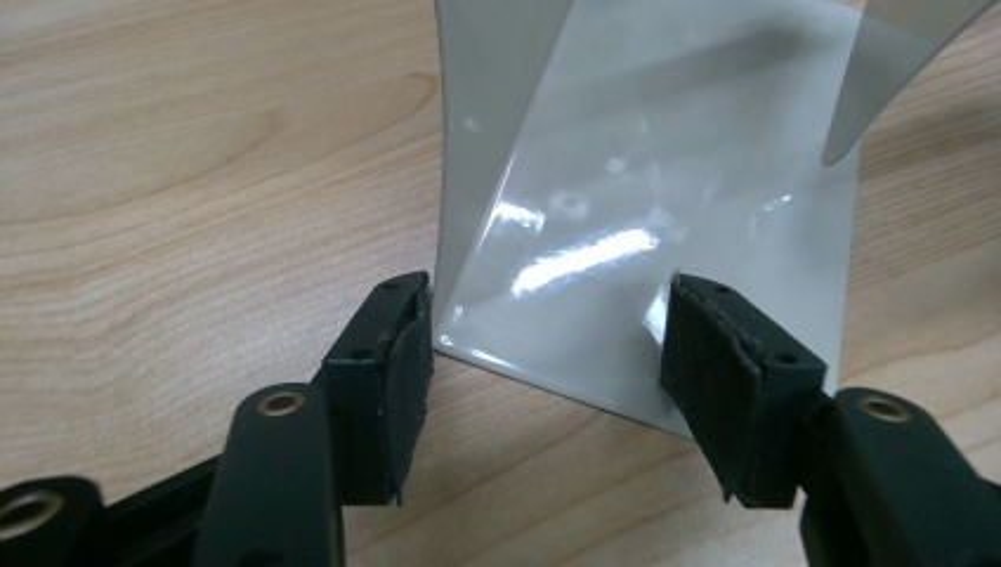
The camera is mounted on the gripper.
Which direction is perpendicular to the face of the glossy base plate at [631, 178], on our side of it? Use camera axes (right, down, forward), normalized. x=0.03, y=-0.38, z=-0.92
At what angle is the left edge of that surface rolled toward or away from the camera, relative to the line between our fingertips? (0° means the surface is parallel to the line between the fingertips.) 1° toward.
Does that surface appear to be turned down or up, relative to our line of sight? Up.
